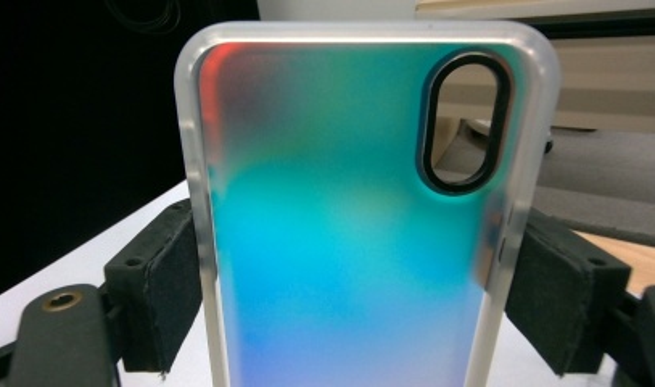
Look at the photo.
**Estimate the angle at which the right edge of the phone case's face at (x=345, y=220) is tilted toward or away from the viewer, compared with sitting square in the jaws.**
toward by 1 degree

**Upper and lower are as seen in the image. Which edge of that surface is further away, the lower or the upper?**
lower

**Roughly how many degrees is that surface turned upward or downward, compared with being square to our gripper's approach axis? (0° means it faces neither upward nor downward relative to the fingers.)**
down by 3 degrees

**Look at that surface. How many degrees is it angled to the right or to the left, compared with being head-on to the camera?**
right by 4 degrees

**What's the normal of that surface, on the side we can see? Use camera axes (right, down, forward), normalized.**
[0.02, 0.35, -0.94]

